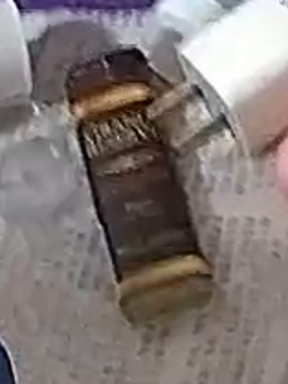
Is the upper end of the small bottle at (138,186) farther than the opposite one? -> Yes
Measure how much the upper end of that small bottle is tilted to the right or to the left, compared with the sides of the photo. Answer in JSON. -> {"direction": "left", "degrees": 15}
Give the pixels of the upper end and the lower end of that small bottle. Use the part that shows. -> (104,52) and (177,319)
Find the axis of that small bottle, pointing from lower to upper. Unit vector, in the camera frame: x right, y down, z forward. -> (-0.21, -0.78, 0.59)
